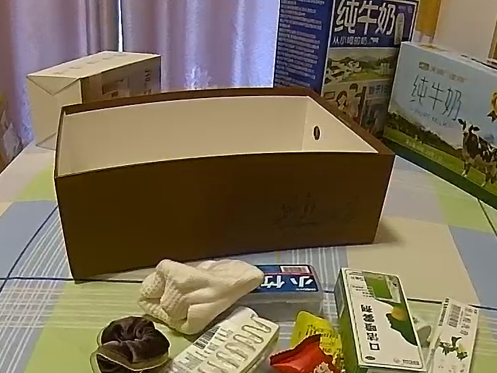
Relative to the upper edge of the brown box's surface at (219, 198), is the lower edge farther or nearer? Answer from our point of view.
Farther

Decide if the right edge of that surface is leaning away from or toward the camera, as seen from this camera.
Away

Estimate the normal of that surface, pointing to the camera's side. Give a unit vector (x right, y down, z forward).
x=0.27, y=0.45, z=-0.85

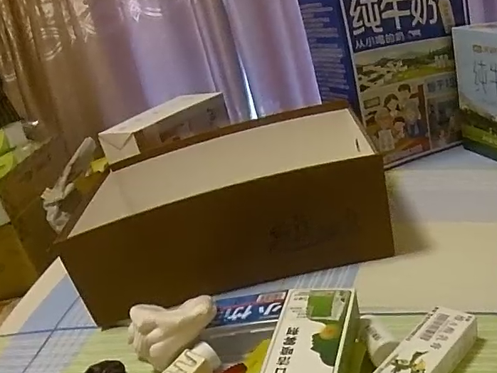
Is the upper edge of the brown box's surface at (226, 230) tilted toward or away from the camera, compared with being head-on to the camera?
Toward

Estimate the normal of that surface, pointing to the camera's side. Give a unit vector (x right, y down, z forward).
x=-0.02, y=0.37, z=-0.93

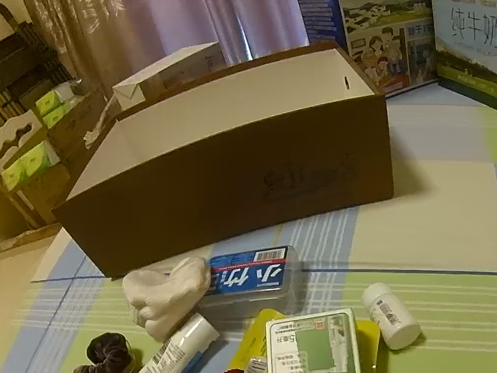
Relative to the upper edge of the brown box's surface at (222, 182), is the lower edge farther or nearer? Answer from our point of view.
Farther

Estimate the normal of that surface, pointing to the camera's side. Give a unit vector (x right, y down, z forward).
x=0.01, y=0.56, z=-0.83

